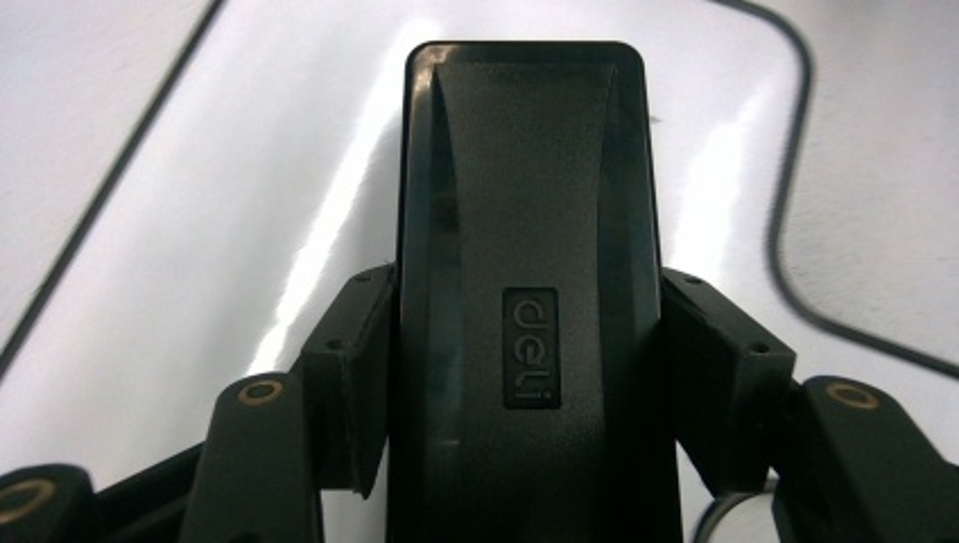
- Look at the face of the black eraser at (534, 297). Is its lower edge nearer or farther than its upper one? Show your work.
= Normal (right, down, forward): x=0.01, y=-0.20, z=-0.98
Result: Nearer.
